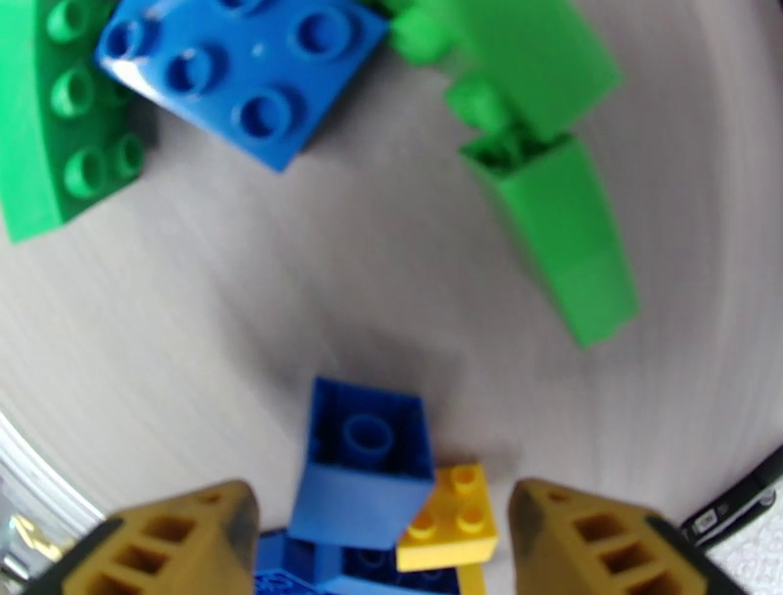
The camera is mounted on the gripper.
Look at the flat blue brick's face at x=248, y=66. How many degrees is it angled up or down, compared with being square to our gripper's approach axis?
3 degrees down
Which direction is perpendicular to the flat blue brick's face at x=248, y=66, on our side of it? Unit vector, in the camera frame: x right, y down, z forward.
[0.08, 0.49, -0.87]
